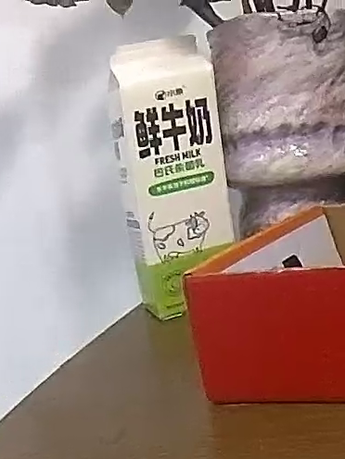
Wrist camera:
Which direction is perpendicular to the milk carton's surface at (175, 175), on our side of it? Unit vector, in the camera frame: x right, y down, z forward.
[0.21, 0.07, -0.97]
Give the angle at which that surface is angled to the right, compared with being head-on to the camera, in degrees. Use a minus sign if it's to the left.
12
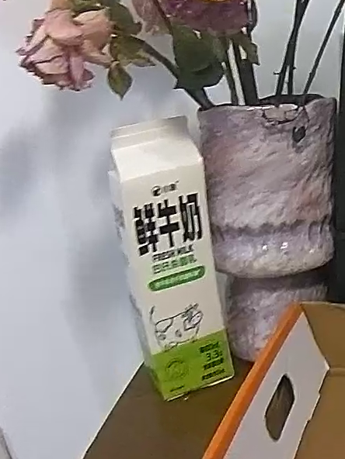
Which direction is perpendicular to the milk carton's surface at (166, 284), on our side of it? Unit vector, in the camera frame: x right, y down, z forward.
[0.25, 0.19, -0.95]
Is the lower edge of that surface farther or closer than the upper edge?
farther
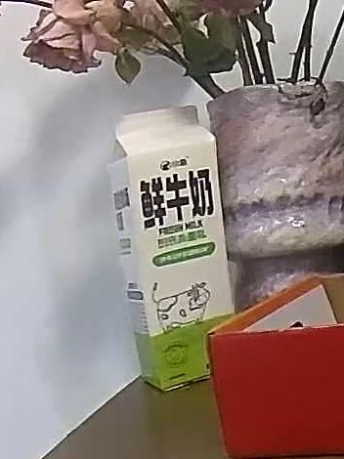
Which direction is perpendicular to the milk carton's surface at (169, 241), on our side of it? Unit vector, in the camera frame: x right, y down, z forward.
[0.25, -0.04, -0.97]
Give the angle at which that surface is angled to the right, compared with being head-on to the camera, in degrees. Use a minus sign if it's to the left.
15
